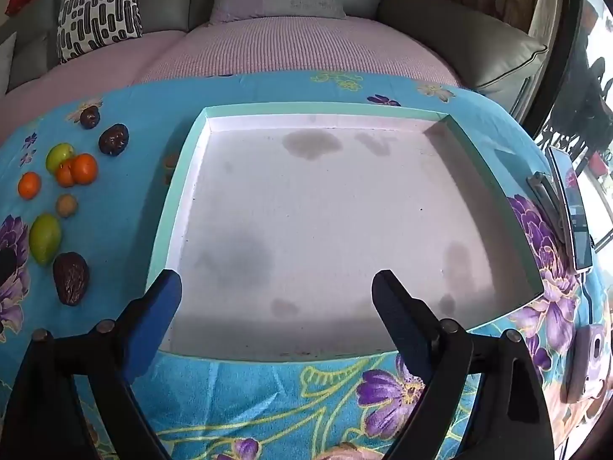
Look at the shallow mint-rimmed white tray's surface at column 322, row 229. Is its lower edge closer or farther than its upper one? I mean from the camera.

Closer

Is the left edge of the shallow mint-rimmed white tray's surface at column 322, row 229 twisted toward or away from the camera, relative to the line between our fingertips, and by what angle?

Away from the camera by 2 deg

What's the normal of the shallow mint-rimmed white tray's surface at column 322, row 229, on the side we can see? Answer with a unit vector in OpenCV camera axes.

[0.07, -0.52, -0.85]

